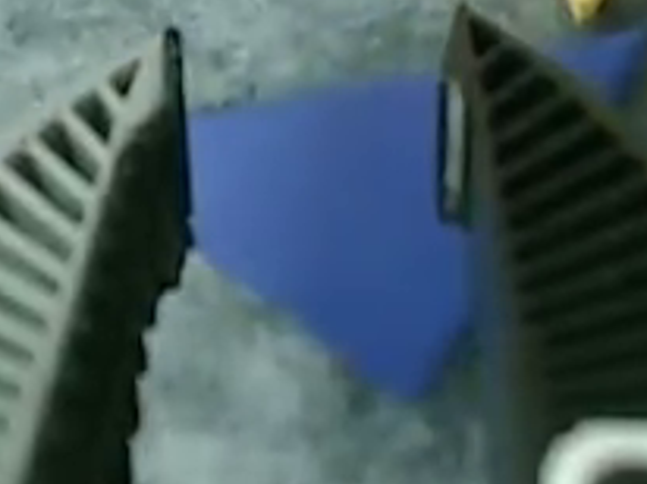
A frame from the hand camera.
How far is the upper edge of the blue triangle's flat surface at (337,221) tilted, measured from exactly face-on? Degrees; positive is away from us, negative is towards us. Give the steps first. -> Normal (right, down, forward): x=-0.13, y=-0.06, z=-0.99
Result: 4
